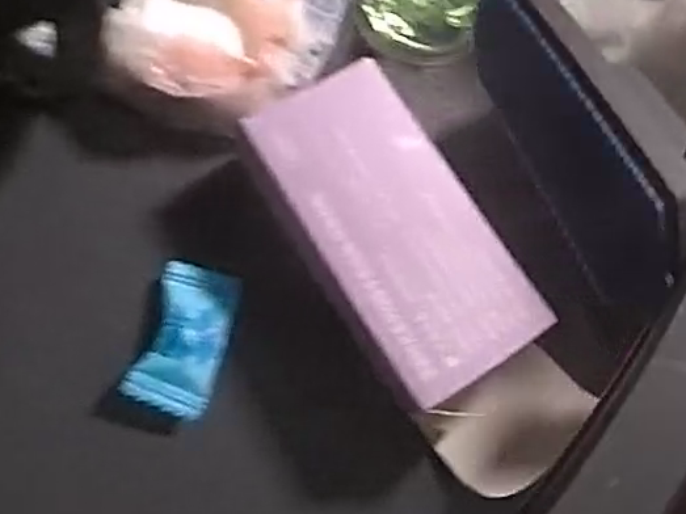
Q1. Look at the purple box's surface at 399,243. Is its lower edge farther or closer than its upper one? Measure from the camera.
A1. closer

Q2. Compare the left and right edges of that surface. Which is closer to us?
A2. left

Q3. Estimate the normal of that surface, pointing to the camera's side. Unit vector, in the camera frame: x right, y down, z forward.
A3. (0.18, -0.28, -0.94)

